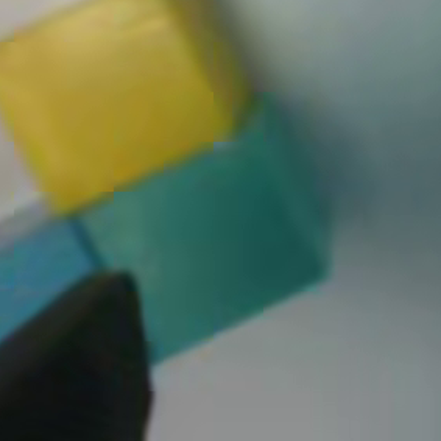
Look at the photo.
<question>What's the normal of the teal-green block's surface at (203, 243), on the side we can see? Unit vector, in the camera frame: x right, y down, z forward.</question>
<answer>(-0.08, 0.27, -0.96)</answer>
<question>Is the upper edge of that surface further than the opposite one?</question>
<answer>no</answer>
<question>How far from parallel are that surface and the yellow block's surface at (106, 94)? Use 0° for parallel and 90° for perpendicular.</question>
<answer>3 deg</answer>
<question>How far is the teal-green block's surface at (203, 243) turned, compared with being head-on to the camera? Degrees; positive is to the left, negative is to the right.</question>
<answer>6</answer>
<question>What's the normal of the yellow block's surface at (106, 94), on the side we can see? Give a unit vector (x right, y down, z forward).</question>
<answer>(-0.10, 0.31, -0.95)</answer>
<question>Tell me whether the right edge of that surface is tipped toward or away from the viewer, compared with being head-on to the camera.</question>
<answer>toward</answer>
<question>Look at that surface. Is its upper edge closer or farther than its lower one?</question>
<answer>closer</answer>
